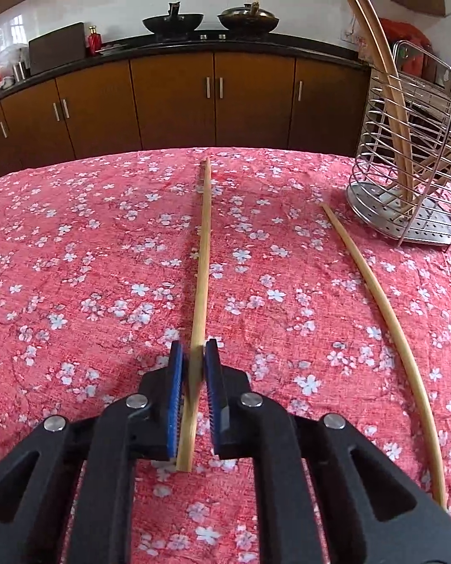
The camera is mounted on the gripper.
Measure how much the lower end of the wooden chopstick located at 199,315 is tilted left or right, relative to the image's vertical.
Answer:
4° left.
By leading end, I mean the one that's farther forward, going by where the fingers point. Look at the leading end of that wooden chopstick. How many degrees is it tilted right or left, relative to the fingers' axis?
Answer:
5° right.
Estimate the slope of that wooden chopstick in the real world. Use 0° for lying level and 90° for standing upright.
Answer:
0°.
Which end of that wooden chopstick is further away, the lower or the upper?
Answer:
The upper end.
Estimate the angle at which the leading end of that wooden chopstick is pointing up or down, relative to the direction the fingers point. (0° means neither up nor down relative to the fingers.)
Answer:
36° up.
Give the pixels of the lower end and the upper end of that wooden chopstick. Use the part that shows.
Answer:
186,471 and 210,157
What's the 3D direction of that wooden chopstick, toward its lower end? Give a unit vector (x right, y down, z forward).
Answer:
(0.00, 0.78, -0.62)
